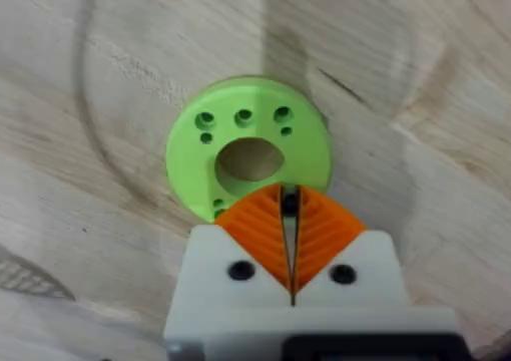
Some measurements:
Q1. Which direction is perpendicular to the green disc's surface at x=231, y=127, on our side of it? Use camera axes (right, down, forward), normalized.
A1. [-0.03, 0.51, -0.86]

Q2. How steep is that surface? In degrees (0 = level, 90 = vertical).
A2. 1 degree

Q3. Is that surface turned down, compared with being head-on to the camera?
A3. yes

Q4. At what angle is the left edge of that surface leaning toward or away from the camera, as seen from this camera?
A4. away by 5 degrees

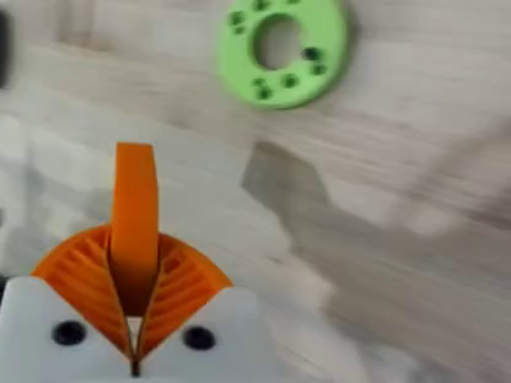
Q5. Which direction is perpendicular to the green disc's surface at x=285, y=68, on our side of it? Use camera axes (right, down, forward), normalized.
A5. [-0.34, 0.06, -0.94]

